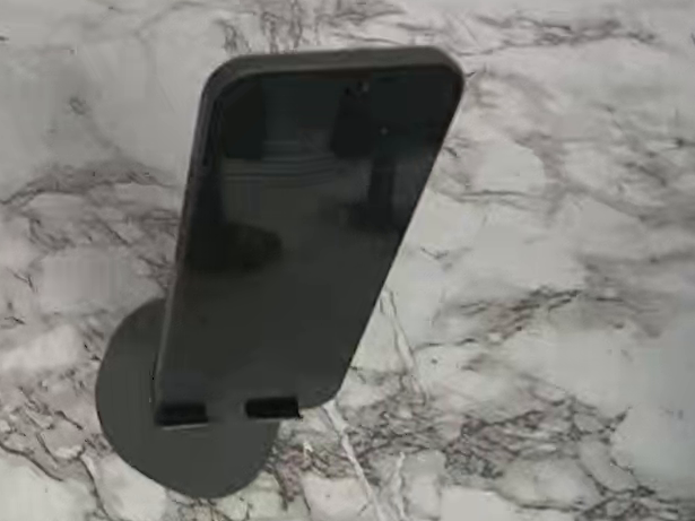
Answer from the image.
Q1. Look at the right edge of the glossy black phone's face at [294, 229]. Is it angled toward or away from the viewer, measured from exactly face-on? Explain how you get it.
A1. Normal (right, down, forward): [0.35, 0.71, -0.62]
Result: Away

